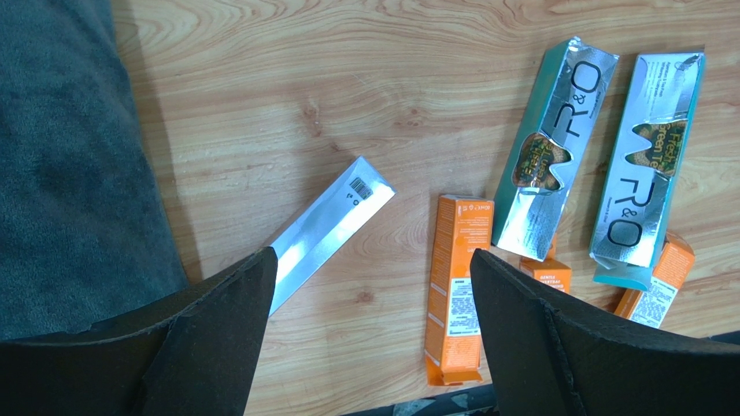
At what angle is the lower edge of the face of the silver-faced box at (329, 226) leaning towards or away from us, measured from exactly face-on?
9° away from us
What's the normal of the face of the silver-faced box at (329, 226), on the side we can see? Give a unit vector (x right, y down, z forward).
(0.13, 0.11, -0.98)
